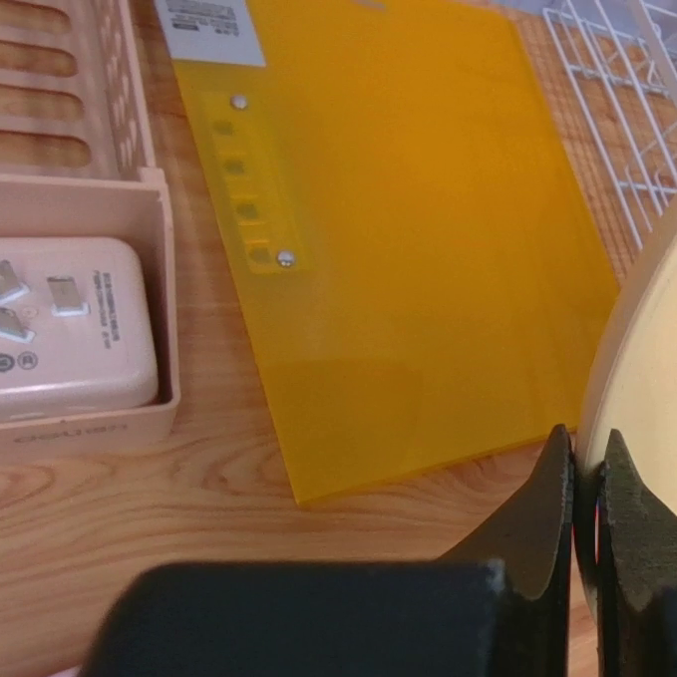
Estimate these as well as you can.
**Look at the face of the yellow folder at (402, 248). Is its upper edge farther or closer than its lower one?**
farther

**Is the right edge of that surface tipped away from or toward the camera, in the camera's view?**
away from the camera

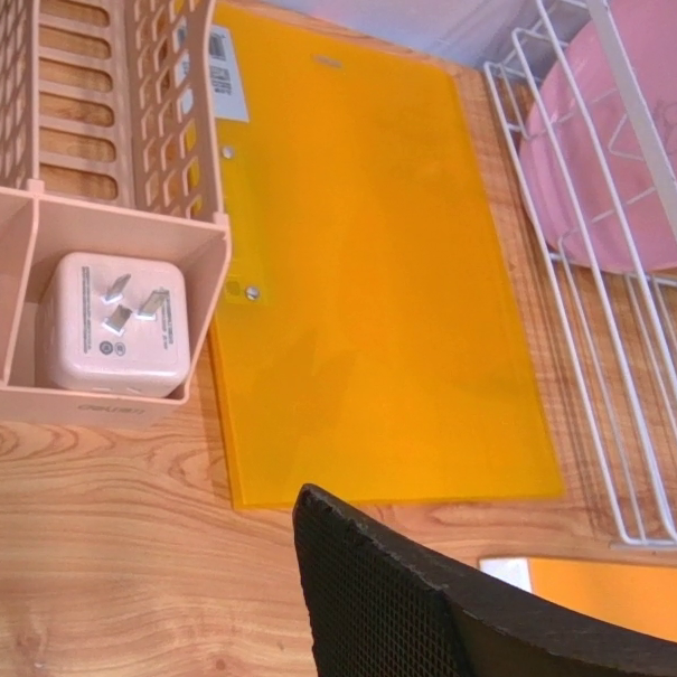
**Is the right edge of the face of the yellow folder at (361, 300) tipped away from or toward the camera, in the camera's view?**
away from the camera

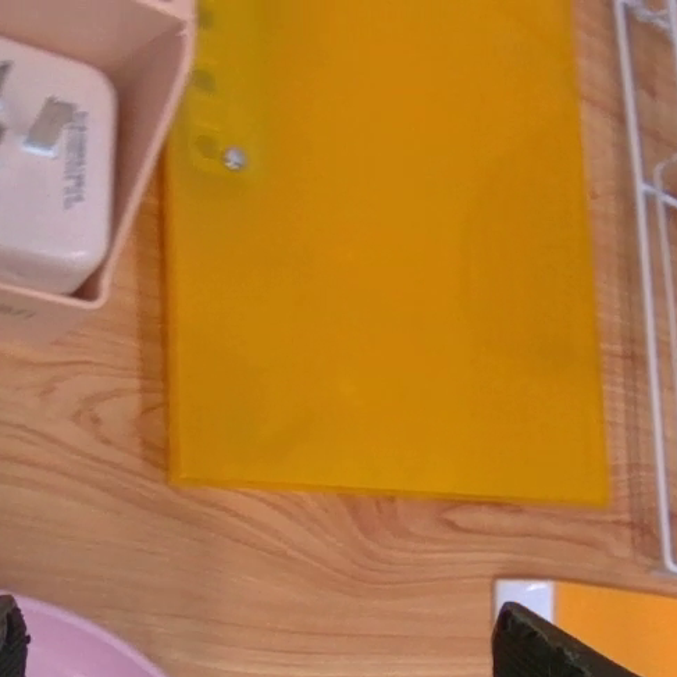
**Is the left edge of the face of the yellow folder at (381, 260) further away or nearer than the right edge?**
nearer

